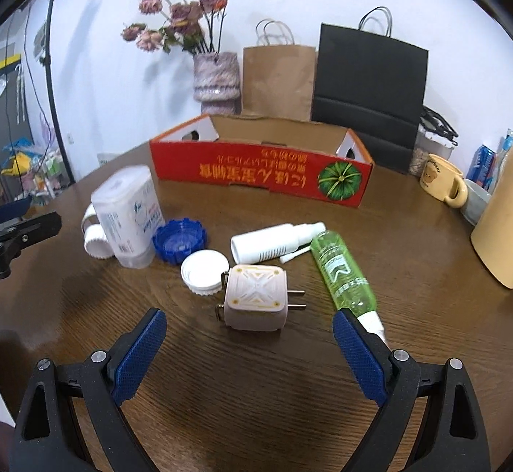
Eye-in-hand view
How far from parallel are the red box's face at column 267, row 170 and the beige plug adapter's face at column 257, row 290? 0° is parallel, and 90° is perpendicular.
88°.
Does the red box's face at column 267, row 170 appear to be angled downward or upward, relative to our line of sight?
Down.
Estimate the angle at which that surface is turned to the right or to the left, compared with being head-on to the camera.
12° left.
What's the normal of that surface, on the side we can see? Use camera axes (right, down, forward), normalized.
x=-0.23, y=0.67, z=-0.70
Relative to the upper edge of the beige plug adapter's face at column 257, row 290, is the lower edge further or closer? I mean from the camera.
Closer.
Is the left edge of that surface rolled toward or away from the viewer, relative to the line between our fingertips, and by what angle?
1° toward.
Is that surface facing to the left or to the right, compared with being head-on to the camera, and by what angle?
3° right.
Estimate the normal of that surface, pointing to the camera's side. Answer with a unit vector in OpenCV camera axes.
x=0.04, y=-0.74, z=-0.67
